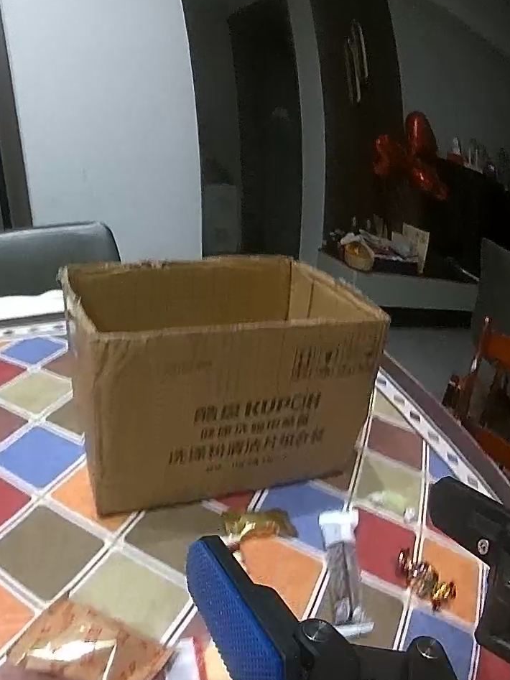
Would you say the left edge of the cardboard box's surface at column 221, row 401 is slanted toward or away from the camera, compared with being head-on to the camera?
Toward
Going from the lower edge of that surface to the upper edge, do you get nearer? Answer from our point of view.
Yes
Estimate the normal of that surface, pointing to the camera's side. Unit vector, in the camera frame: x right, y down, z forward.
x=0.44, y=0.45, z=-0.78
